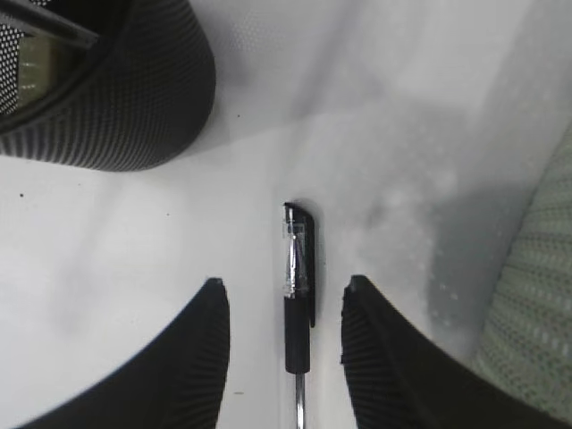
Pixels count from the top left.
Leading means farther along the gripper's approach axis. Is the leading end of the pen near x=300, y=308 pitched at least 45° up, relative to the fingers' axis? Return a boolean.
true

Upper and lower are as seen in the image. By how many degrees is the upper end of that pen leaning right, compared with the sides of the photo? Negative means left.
1

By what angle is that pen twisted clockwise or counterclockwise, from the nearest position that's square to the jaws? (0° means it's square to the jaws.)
2° clockwise

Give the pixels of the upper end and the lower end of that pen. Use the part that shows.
x=302, y=203 and x=297, y=428

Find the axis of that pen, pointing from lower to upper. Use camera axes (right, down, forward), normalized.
[0.02, -1.00, -0.03]

